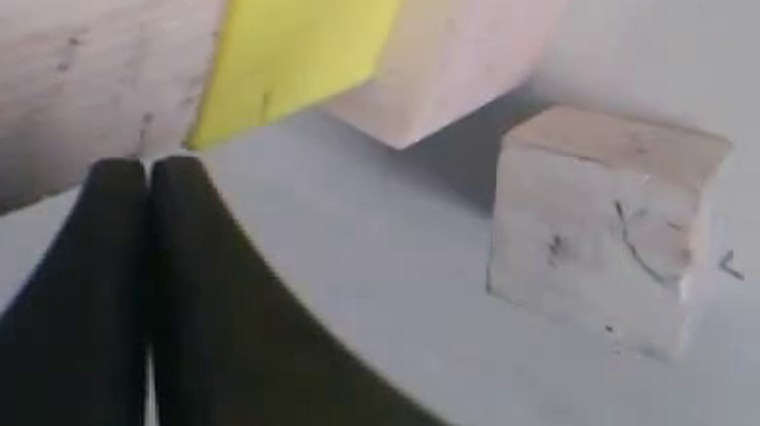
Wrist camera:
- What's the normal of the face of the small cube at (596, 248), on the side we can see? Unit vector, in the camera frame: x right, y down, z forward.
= (-0.49, 0.33, -0.81)
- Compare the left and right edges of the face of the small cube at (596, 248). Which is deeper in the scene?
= Left.
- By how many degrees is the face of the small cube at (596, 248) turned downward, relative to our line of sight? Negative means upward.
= 22
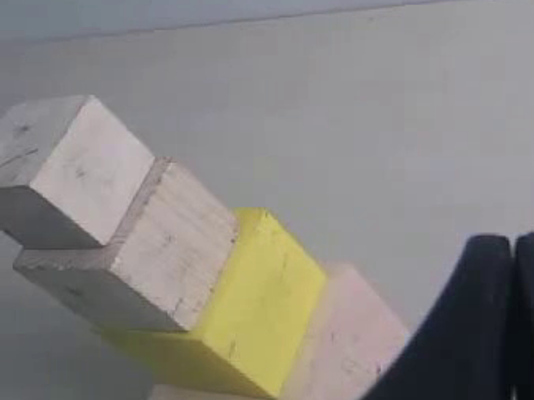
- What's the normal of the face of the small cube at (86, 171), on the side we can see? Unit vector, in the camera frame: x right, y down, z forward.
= (0.80, -0.06, -0.59)
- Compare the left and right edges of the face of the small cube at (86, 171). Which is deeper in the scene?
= Right.
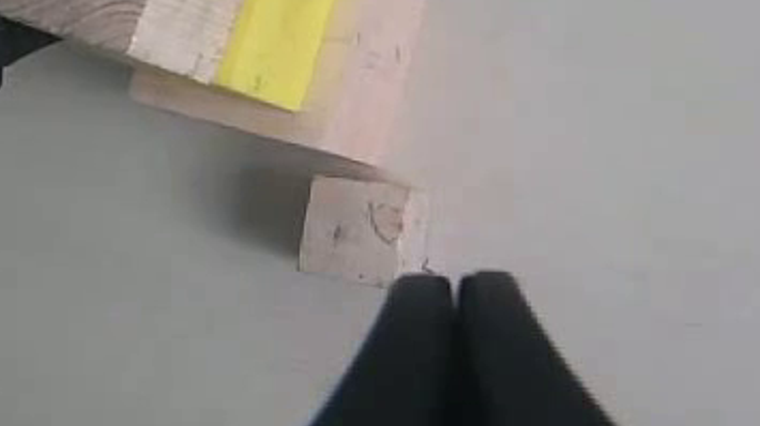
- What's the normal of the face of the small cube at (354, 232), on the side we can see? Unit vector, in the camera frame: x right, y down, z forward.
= (-0.36, -0.02, -0.93)
